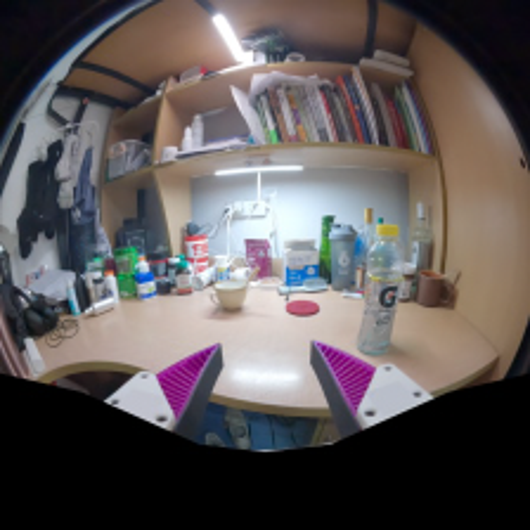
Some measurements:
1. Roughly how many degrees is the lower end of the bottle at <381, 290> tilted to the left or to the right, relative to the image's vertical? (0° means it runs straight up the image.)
7° left
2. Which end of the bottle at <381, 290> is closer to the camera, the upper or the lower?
Upper
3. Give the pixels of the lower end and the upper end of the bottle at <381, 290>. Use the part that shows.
<369, 354> and <386, 225>
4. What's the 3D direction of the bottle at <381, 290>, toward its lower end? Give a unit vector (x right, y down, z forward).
[-0.01, 0.99, 0.14]
